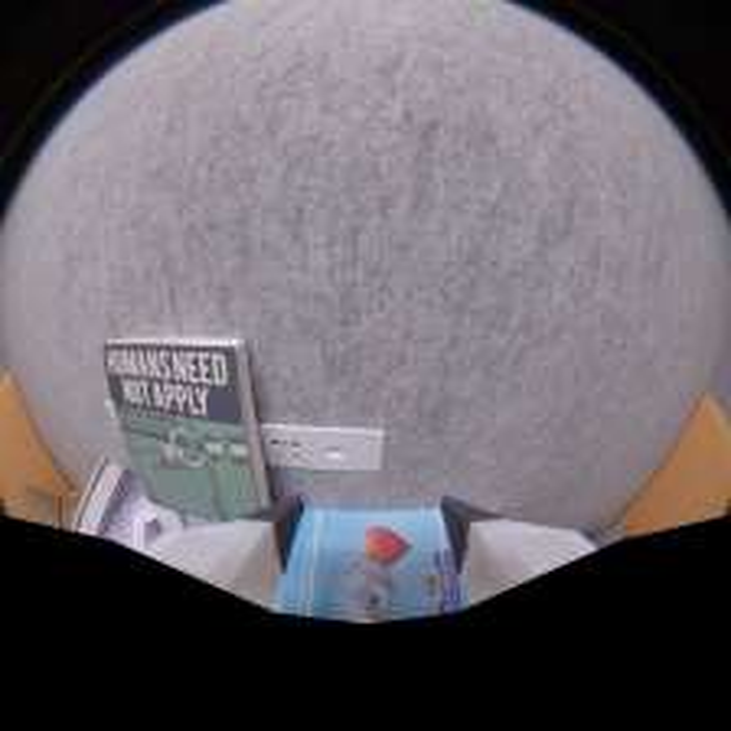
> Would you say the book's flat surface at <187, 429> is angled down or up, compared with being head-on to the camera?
down
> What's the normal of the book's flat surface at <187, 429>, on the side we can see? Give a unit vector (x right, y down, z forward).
(-0.01, 0.26, -0.96)
